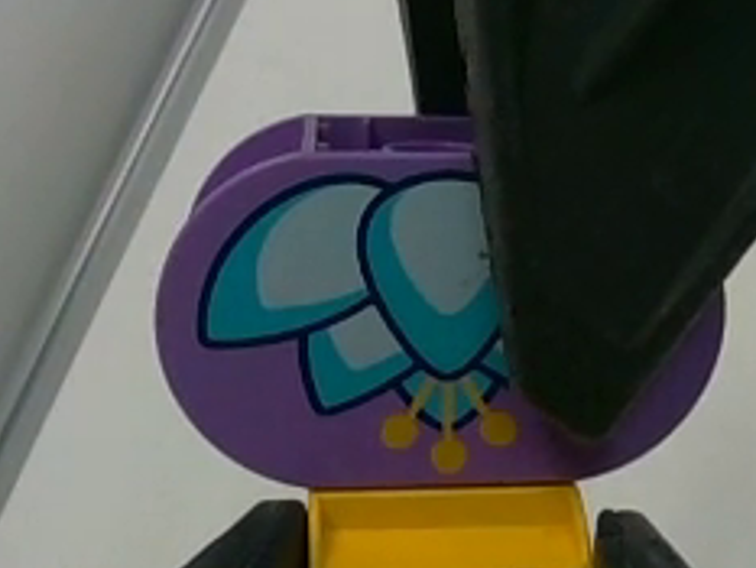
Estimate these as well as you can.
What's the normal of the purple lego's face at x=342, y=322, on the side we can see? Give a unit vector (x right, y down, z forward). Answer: (0.02, 0.27, -0.96)
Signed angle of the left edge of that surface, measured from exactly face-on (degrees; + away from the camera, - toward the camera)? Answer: 0
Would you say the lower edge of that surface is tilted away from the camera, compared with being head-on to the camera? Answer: yes
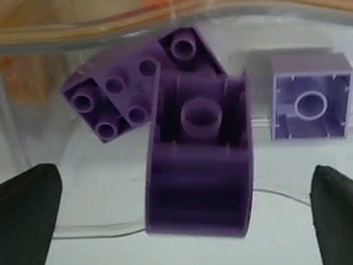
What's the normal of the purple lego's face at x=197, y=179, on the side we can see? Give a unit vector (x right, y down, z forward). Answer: (-0.16, 0.05, -0.99)
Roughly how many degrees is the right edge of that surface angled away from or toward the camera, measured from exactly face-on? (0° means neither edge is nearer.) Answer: toward the camera by 7 degrees
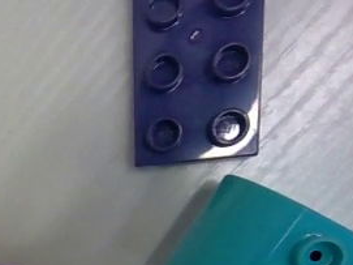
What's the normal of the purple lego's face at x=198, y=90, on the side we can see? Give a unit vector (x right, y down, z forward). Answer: (-0.01, -0.08, -1.00)
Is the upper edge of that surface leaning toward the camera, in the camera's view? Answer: no
